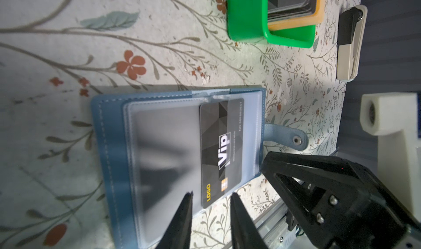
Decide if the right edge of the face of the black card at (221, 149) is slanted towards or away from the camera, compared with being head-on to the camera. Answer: away
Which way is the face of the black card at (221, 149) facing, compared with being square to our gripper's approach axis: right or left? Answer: right
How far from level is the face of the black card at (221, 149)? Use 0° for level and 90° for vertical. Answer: 2°
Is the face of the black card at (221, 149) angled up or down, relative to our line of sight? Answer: down
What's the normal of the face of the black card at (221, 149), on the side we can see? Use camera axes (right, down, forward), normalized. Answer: (0.66, 0.20, -0.73)
